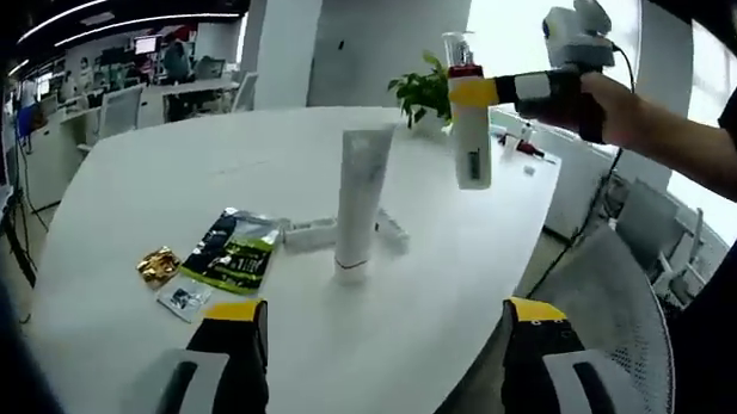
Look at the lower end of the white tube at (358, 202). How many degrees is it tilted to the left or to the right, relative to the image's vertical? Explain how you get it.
Ends: lower (348, 281); upper (370, 122)
Result: Left by 8°
